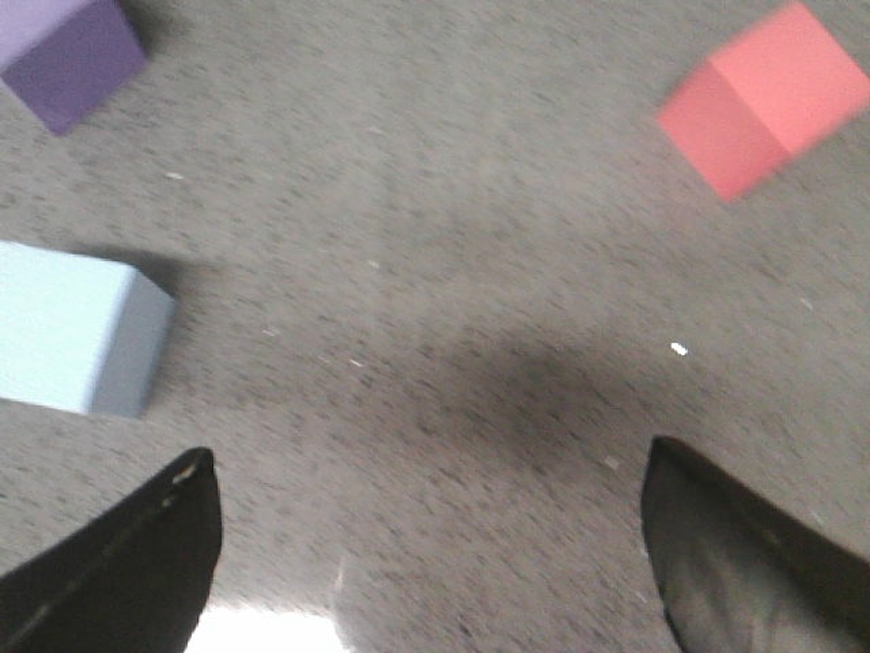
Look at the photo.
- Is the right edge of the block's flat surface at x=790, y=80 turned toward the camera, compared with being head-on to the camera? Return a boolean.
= false
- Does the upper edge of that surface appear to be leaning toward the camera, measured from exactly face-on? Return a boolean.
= false
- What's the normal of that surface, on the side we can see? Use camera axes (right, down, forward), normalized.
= [0.10, -0.18, -0.98]
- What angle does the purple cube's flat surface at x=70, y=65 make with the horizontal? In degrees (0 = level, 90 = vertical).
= 89°
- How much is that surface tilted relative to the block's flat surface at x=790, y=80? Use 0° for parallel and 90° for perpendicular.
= 89°
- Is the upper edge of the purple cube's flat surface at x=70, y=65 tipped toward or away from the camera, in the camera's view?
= toward
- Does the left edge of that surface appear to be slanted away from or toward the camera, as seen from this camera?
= toward
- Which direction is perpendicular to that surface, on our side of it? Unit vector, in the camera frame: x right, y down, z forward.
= [0.74, 0.66, -0.08]
